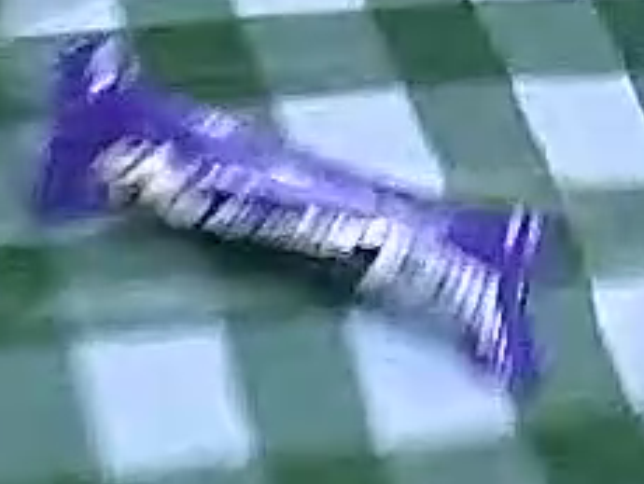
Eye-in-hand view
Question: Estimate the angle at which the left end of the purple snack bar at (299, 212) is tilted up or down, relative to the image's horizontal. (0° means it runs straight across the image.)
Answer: 22° up

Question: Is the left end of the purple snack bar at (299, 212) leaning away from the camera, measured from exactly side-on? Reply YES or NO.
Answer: NO

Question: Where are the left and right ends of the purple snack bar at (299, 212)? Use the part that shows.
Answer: (35, 110) and (560, 319)

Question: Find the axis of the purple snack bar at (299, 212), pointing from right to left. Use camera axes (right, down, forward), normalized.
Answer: (-0.90, -0.36, -0.23)

